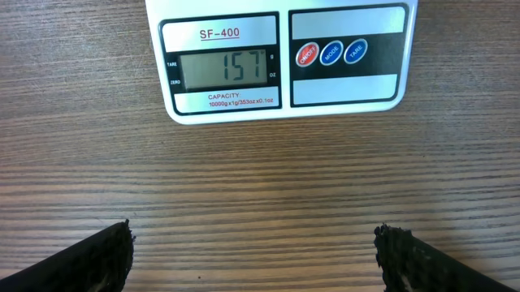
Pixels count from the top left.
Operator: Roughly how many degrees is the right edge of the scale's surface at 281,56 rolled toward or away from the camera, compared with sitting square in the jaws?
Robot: away from the camera by 1 deg
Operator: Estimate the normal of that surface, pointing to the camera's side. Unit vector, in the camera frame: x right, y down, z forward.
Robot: x=0.02, y=0.37, z=-0.93
